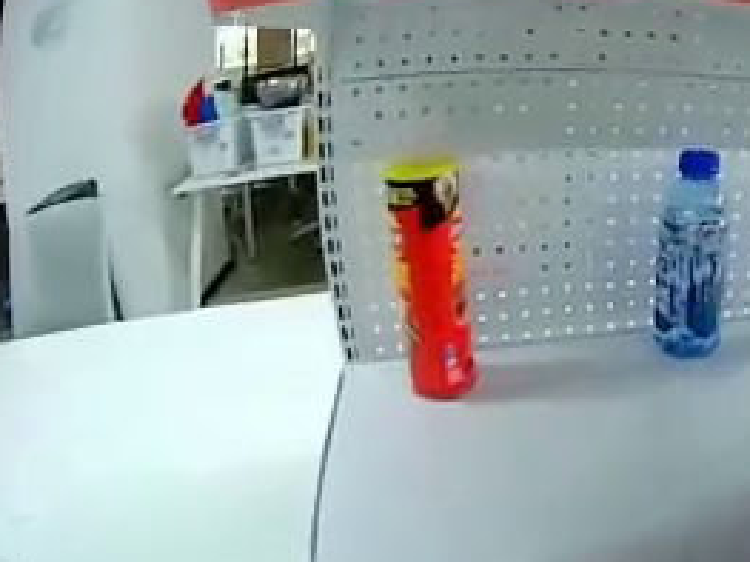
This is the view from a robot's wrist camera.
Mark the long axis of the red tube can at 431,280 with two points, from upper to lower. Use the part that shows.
422,160 and 450,399
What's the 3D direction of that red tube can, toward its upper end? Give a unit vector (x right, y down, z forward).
(-0.16, -0.92, -0.35)
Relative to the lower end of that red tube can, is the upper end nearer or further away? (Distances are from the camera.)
Nearer
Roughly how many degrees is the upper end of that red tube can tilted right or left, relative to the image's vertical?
Left by 7 degrees
